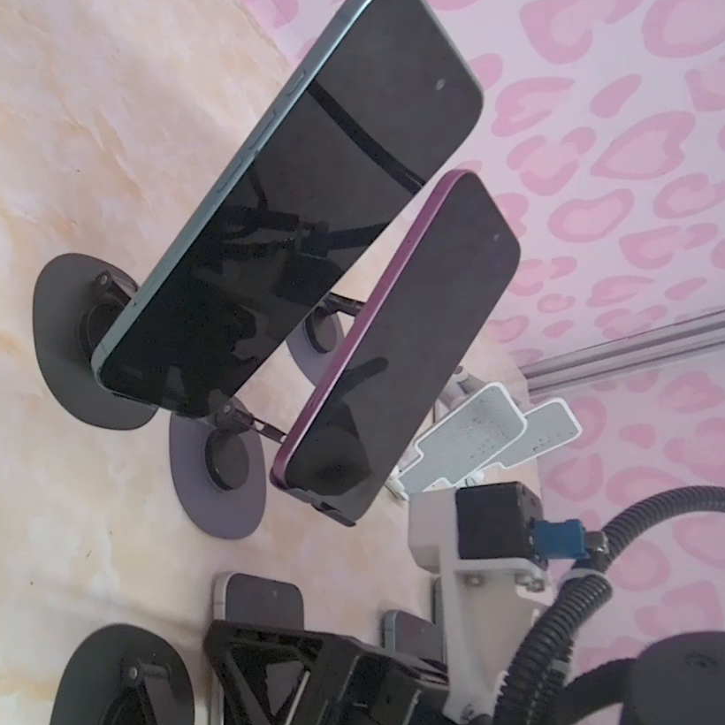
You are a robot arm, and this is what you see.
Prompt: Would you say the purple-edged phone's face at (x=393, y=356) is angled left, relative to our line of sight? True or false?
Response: false

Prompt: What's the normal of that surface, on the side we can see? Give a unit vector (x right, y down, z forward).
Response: [0.72, 0.29, -0.63]

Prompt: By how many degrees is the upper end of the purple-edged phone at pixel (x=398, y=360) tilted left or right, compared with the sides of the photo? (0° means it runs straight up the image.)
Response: right by 31 degrees

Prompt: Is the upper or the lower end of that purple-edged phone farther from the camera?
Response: the upper end

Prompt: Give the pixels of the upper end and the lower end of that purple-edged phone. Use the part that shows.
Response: (x=502, y=185) and (x=310, y=507)

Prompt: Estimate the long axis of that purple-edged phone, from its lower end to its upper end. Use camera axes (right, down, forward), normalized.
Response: [0.49, -0.86, 0.16]

